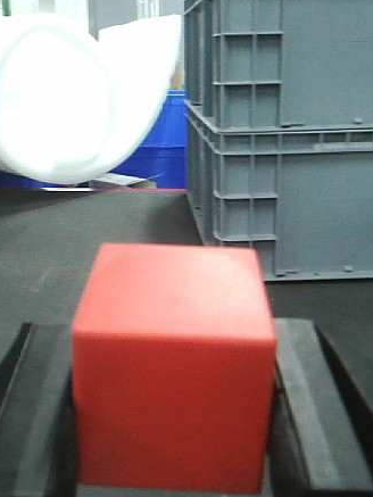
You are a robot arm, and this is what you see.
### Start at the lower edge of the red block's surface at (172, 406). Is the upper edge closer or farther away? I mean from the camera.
closer

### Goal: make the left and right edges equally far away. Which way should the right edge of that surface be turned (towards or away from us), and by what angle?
turn it towards us by 1°

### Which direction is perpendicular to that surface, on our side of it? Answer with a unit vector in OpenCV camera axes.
x=0.03, y=0.49, z=-0.87

